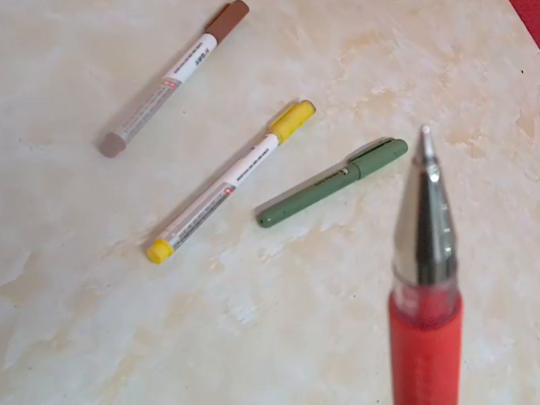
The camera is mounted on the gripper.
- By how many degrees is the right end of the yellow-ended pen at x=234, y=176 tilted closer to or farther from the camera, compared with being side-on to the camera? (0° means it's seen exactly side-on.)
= Farther by 37 deg.
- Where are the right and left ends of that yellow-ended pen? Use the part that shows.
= x=310, y=102 and x=149, y=259
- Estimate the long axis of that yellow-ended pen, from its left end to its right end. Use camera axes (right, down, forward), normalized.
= (0.55, -0.60, 0.59)
